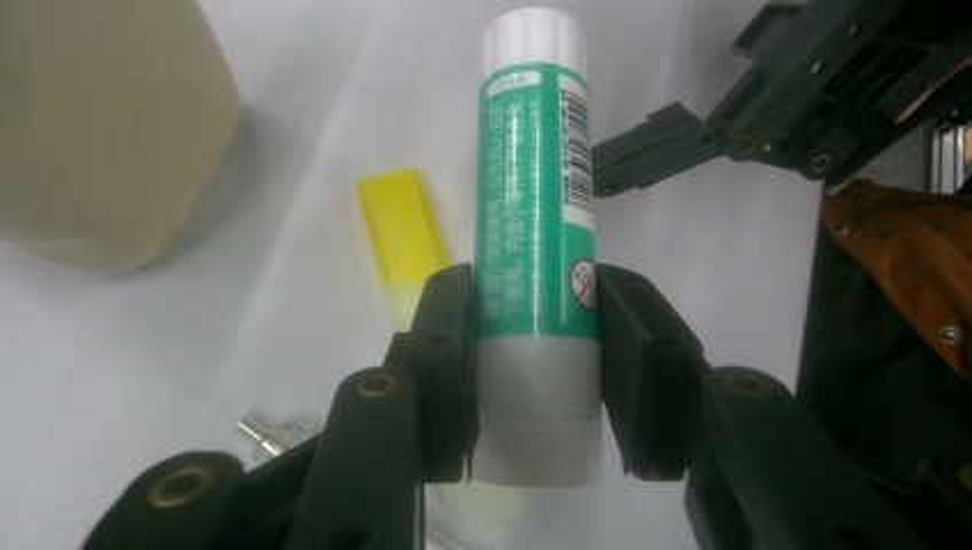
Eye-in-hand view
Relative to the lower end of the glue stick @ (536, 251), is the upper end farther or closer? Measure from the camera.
farther
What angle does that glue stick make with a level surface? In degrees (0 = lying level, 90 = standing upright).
4°
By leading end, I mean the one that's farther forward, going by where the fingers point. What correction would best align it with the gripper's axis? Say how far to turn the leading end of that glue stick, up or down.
turn it 61° down
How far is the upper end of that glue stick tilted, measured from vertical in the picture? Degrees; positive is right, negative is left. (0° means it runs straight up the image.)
-1
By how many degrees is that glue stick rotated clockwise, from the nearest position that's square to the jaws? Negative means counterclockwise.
0
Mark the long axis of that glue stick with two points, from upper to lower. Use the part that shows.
(532, 7) and (539, 485)
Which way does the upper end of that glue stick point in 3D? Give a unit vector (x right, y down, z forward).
(0.01, -0.98, 0.20)
